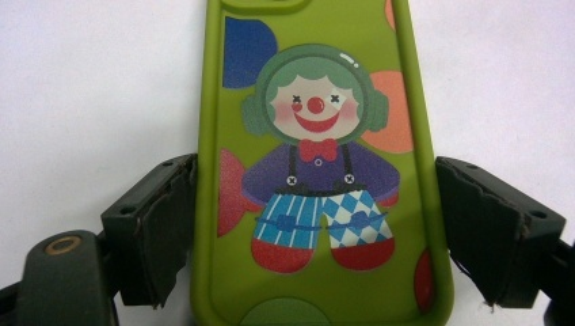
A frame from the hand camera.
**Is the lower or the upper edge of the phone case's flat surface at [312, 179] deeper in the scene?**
the upper edge

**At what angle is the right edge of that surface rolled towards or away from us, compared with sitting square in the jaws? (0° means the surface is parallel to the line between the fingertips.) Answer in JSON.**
{"direction": "none", "degrees": 0}

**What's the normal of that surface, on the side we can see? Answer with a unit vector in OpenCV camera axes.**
[0.00, -0.26, -0.96]

